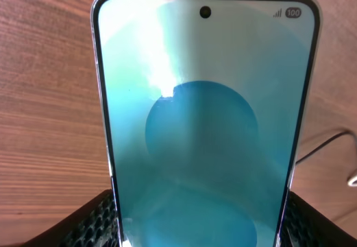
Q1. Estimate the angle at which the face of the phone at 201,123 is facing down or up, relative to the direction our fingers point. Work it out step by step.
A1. Normal (right, down, forward): [-0.13, 0.33, -0.93]
Fingers: [0.09, -0.44, 0.89]
Result: Up by 6°

